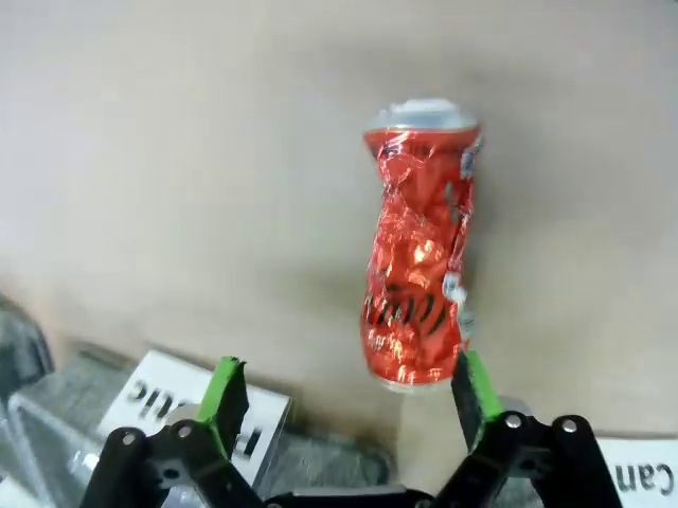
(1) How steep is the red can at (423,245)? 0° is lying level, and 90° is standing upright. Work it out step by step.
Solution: Ends: upper (422,99); lower (415,390)
Axis, lower to upper (right, down, forward): [-0.04, -0.95, -0.30]
Up: [-0.17, 0.30, -0.94]
Result: 0°
